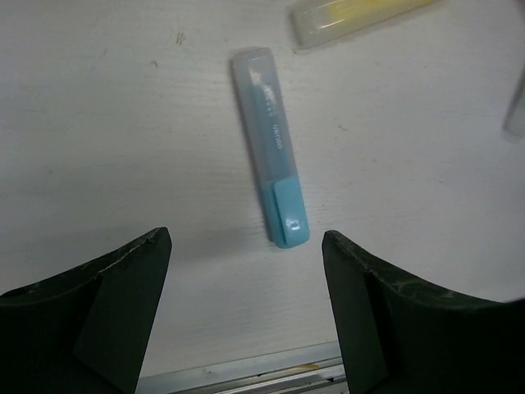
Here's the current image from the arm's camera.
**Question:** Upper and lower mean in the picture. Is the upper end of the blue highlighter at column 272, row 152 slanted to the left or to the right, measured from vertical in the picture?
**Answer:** left

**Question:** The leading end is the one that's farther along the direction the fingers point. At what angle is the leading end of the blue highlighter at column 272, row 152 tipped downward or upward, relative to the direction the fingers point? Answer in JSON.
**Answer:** {"direction": "up", "degrees": 45}

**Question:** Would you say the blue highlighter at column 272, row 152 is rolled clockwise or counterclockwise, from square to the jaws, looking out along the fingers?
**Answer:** CCW

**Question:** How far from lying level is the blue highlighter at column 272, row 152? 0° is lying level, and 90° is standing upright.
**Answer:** 8°

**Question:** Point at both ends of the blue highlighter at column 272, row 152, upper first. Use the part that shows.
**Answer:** column 251, row 50 and column 293, row 247

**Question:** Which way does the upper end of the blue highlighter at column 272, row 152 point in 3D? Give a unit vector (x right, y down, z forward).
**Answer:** (-0.21, -0.97, -0.09)

